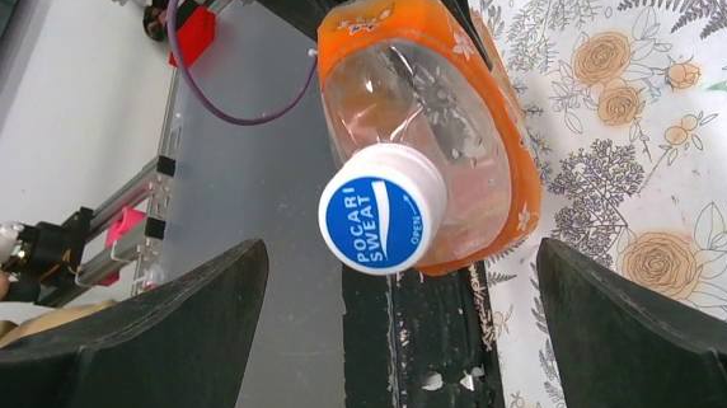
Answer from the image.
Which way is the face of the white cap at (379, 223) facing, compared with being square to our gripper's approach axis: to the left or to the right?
Left.
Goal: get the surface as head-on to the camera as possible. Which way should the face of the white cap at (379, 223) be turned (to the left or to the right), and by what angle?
Turn it right by 16°.
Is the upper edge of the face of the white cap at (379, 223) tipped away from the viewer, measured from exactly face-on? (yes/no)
No.
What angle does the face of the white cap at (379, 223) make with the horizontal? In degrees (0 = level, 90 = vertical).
48°.
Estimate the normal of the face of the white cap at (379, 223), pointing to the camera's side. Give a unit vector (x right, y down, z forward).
[-0.28, 0.36, -0.89]
